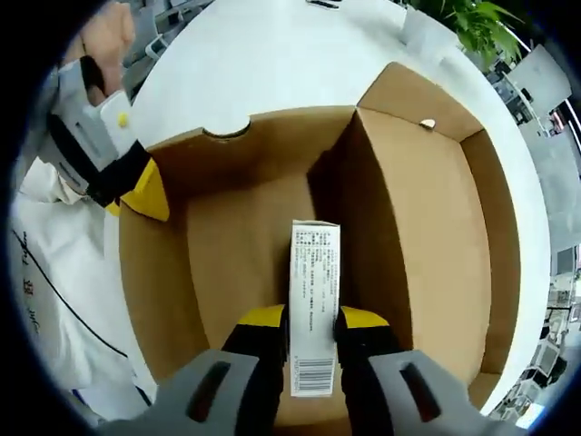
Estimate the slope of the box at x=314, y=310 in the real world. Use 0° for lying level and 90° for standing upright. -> 3°
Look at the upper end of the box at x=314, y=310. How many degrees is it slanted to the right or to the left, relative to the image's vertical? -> to the right by 2°
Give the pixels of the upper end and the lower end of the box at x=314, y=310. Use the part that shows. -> x=316, y=221 and x=310, y=397
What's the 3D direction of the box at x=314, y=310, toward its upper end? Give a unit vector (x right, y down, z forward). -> x=0.04, y=-0.98, z=0.17
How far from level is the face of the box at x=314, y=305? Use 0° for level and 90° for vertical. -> 3°
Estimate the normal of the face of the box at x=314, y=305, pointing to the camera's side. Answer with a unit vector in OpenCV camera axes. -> x=0.01, y=-0.17, z=-0.99
